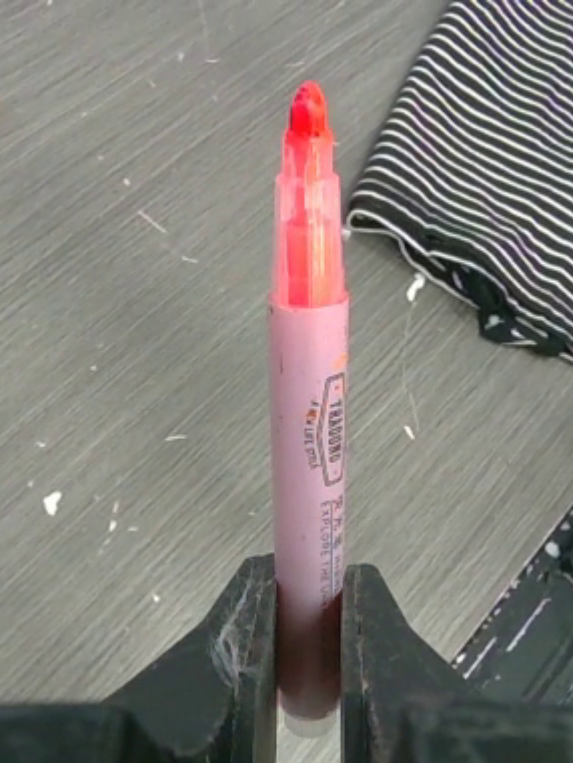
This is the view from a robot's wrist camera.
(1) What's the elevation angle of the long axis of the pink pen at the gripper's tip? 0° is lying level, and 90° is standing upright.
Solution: 40 degrees
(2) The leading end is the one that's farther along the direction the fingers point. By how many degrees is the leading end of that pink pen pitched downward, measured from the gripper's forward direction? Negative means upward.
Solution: -68
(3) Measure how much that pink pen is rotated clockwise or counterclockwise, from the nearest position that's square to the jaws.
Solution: 1 degree counterclockwise
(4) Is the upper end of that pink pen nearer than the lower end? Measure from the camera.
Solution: yes
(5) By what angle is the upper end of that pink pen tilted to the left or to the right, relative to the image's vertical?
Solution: 0 degrees
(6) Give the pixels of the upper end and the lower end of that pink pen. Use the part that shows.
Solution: 307,83 and 306,719
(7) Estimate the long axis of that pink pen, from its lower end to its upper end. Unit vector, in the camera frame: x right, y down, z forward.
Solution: [-0.01, -0.93, -0.36]
